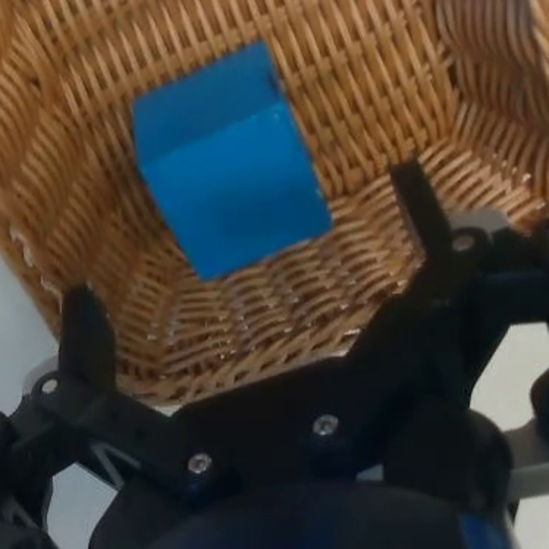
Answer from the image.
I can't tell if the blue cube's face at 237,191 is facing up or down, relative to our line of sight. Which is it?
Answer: Down
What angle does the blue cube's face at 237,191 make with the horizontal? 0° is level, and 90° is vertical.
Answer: 1°
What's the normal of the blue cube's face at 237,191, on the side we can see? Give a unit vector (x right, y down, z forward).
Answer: (0.11, 0.55, -0.83)
